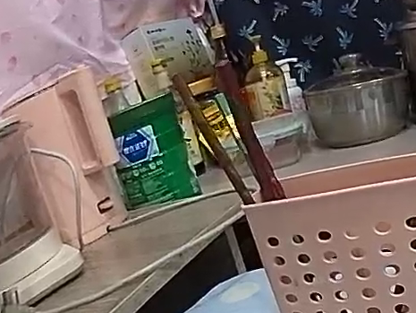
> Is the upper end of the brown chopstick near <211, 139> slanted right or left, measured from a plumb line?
Left
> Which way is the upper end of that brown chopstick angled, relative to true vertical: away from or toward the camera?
Away
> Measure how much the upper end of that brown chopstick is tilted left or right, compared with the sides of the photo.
Left by 31°
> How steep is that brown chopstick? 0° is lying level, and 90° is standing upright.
71°
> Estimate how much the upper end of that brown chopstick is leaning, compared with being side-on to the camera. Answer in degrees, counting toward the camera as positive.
-7
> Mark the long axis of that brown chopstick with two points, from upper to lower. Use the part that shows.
<173, 74> and <250, 203>
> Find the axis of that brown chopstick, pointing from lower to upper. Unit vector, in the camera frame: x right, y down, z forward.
x=-0.53, y=-0.84, z=0.09
